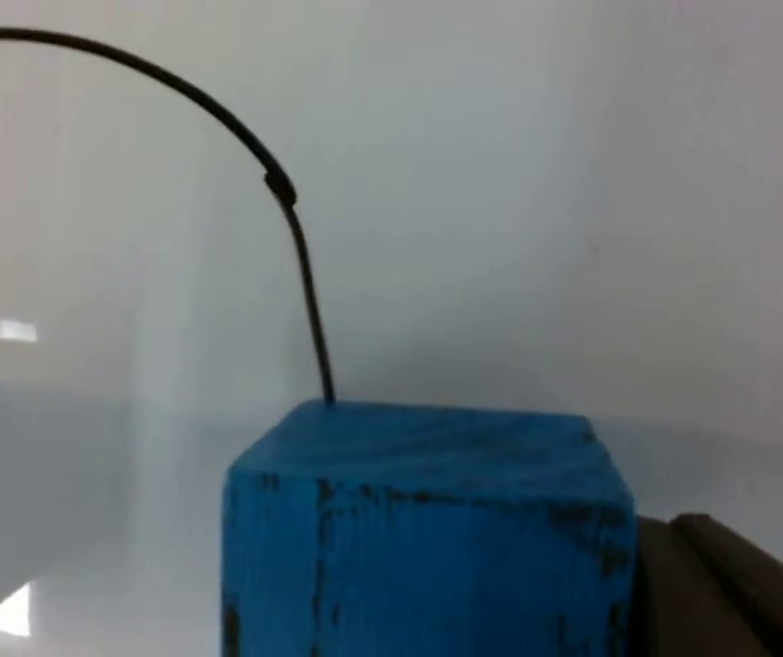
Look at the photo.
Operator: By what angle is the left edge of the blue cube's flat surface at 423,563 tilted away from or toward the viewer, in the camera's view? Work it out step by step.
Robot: Normal (right, down, forward): [-0.13, 0.06, -0.99]
Result: away by 6 degrees
